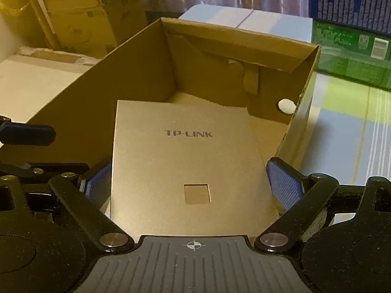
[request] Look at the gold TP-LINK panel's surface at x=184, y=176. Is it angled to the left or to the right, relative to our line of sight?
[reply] right
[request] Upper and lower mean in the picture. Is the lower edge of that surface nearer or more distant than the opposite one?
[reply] nearer
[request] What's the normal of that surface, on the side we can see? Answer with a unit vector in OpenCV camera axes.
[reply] (0.20, -0.43, -0.88)
